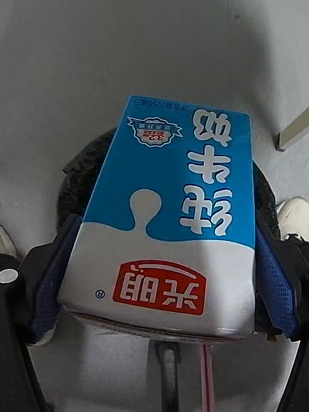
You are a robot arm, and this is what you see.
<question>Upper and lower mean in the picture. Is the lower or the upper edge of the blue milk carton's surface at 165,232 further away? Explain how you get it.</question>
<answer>Normal (right, down, forward): (0.05, -0.52, -0.85)
Result: Upper</answer>
